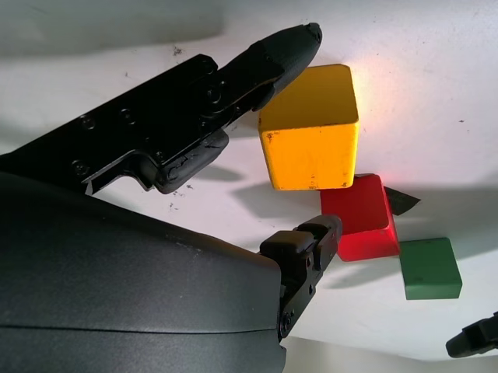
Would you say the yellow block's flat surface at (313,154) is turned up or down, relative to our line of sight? down
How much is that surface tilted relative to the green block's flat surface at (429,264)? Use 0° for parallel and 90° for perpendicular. 88°
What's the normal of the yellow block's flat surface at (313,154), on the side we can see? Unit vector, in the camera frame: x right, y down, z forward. [-0.12, 0.78, -0.62]
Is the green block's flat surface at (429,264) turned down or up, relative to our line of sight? up
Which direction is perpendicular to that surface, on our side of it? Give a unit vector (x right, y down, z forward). [-0.43, -0.57, -0.70]
